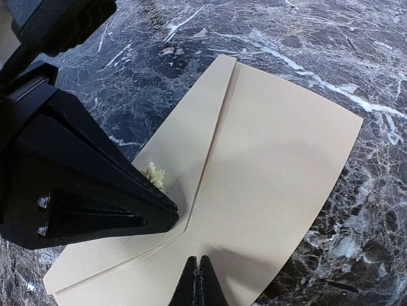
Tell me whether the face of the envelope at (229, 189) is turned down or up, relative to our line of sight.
up
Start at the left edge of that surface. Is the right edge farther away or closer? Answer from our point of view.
closer
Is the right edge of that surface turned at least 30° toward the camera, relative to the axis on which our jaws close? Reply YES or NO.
NO
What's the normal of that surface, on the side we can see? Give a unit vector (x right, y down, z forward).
x=-0.29, y=-0.43, z=-0.85
